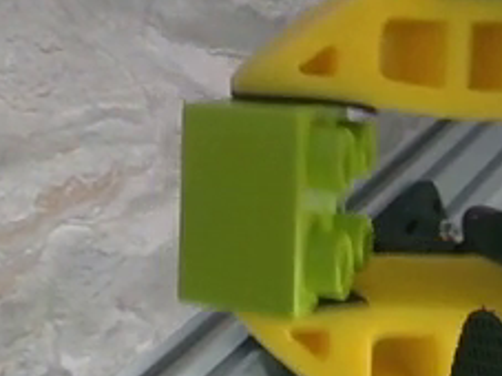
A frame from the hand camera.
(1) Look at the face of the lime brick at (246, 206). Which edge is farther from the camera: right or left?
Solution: The left edge
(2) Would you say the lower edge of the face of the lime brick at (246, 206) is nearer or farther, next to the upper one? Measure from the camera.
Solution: Farther
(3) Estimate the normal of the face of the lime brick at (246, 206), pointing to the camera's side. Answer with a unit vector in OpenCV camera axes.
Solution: (-0.30, 0.16, -0.94)
